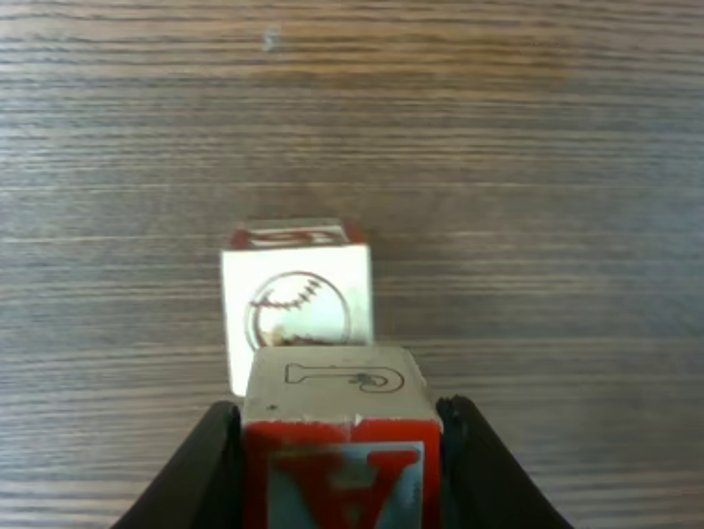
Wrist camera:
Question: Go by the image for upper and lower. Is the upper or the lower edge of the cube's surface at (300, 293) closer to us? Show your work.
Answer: Normal (right, down, forward): x=0.04, y=0.12, z=-0.99
Result: upper

